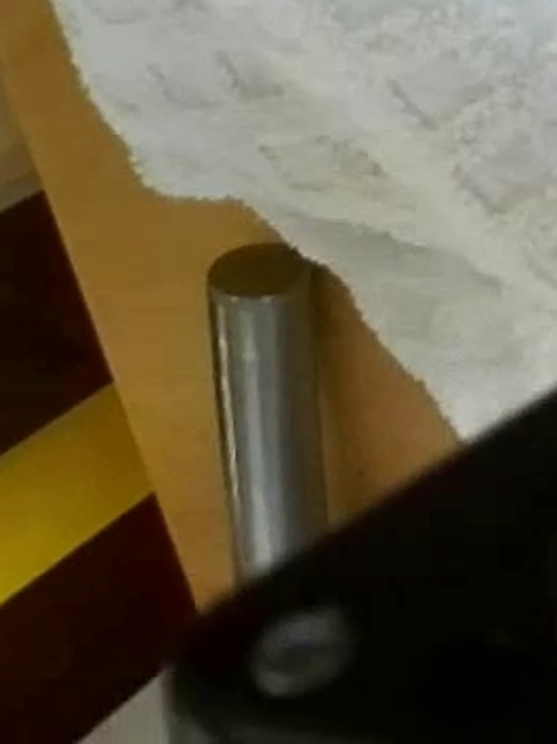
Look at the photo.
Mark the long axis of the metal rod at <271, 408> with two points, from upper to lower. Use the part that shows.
<266, 244> and <276, 579>
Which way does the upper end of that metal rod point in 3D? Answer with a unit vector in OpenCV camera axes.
x=-0.05, y=-0.78, z=-0.62
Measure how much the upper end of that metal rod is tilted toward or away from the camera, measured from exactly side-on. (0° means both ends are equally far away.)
40° toward the camera
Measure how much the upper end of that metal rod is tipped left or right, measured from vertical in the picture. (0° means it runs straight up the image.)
2° left
